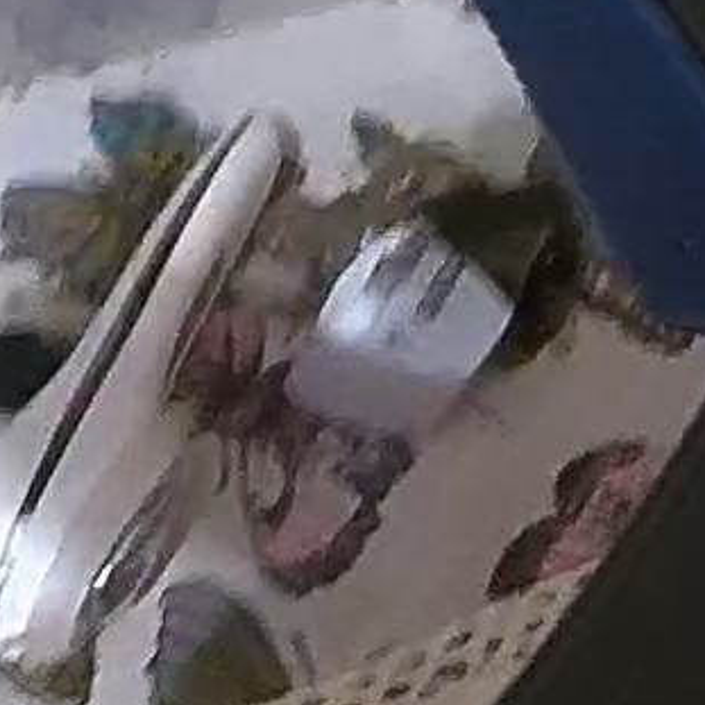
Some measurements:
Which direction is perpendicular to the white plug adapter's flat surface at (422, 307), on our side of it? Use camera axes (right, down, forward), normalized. x=0.29, y=-0.55, z=-0.78
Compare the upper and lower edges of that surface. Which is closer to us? the lower edge
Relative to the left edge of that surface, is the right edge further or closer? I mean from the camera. further
